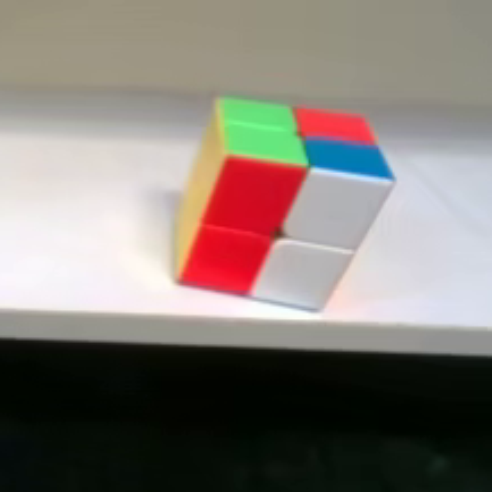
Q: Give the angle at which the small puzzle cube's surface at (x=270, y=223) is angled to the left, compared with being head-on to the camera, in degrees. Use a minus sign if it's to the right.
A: -8
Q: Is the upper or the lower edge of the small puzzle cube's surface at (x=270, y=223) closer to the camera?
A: Upper
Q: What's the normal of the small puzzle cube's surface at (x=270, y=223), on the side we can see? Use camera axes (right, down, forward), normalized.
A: (0.10, 0.52, -0.85)
